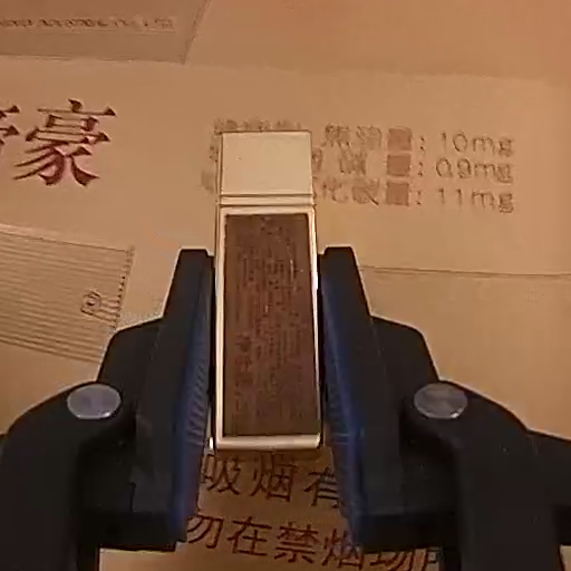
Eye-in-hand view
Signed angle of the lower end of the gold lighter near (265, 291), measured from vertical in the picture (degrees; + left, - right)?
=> -1
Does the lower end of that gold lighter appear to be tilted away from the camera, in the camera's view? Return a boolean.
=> False
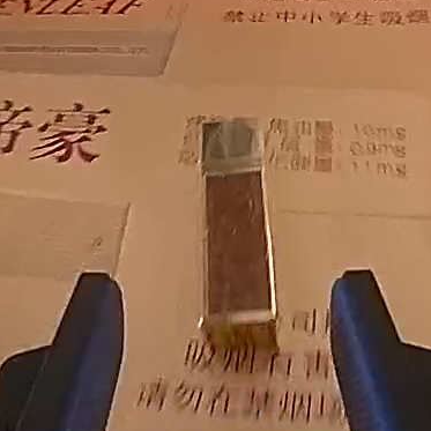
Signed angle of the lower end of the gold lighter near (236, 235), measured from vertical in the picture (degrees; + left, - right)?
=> -3
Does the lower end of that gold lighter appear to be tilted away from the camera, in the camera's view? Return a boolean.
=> False
